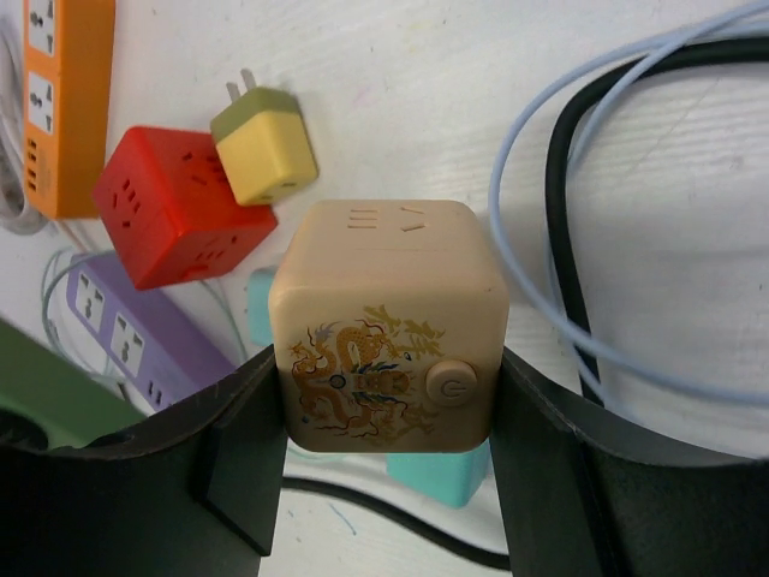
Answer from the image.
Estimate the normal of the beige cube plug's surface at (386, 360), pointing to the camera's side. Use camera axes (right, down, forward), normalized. [-0.01, 0.46, -0.89]
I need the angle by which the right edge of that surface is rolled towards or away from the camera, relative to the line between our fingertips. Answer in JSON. {"direction": "none", "degrees": 0}
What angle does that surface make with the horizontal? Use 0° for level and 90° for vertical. 36 degrees
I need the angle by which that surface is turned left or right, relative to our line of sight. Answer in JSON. {"direction": "left", "degrees": 1}
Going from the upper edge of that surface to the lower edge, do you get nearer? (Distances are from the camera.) No
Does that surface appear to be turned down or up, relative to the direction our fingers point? Up
